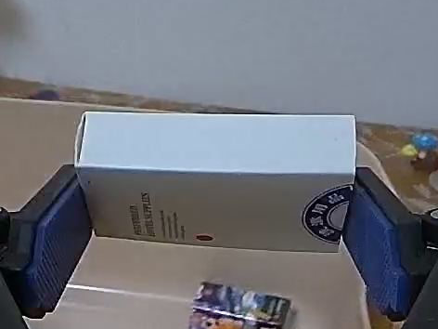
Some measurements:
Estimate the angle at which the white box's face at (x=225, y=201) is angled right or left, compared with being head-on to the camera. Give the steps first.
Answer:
Normal (right, down, forward): [-0.09, 0.69, -0.72]
Result: 7° left
